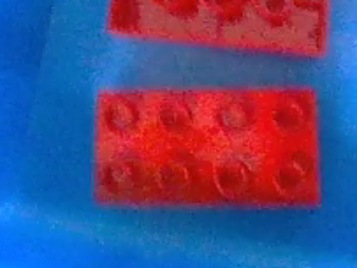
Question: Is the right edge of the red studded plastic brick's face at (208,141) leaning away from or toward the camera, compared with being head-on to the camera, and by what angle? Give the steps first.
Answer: Normal (right, down, forward): x=-0.16, y=0.05, z=-0.99
Result: Toward the camera by 7°

